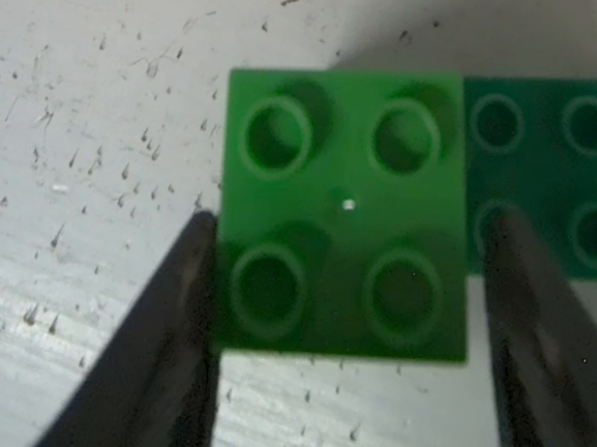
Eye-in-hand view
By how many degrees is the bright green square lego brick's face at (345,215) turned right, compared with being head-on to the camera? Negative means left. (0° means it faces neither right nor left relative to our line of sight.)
-4
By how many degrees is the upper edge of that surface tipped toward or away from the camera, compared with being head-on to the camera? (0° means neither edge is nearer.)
Toward by 8 degrees
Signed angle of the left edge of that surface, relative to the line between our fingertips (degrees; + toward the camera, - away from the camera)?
-3
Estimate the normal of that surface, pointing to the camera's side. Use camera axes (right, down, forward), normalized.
[-0.13, 0.14, -0.98]
